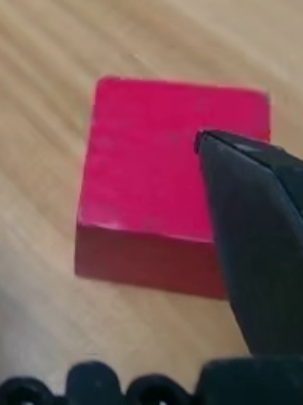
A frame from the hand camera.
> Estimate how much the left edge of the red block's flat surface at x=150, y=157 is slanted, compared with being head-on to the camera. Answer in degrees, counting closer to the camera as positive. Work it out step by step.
Normal (right, down, forward): [0.12, -0.40, -0.91]
Result: 8
